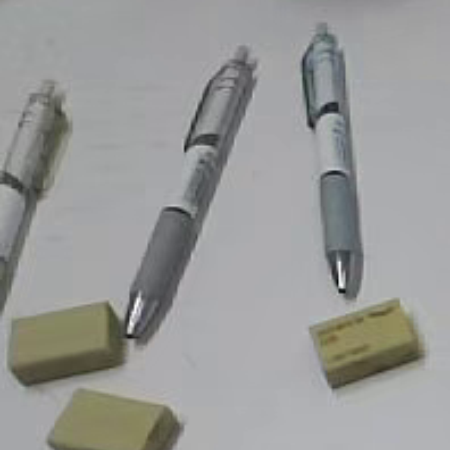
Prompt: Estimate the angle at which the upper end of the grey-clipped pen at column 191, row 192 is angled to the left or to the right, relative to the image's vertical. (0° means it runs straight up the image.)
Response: 21 degrees right.

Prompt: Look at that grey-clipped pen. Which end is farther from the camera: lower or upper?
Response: Upper.

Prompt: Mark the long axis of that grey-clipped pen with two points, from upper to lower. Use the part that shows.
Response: column 246, row 48 and column 135, row 339

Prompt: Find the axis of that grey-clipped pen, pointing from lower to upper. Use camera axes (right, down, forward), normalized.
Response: x=0.25, y=-0.78, z=0.58

